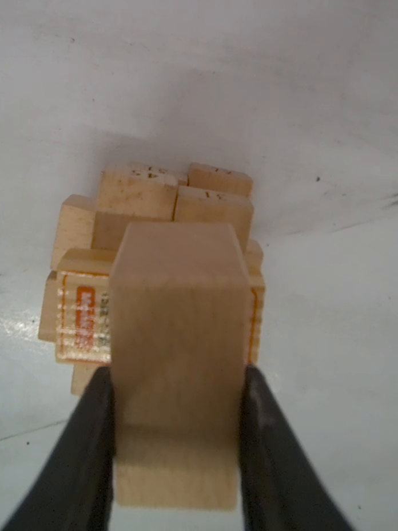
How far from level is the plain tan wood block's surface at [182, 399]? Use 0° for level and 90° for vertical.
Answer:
3 degrees
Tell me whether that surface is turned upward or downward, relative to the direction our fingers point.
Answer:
Up
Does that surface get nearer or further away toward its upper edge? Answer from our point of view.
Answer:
Nearer
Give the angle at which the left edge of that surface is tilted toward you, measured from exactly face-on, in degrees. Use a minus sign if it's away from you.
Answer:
2
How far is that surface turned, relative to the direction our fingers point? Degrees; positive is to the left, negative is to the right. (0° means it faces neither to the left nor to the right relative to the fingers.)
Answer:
0
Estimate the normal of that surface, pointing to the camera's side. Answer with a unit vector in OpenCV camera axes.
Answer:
x=0.07, y=0.44, z=-0.90
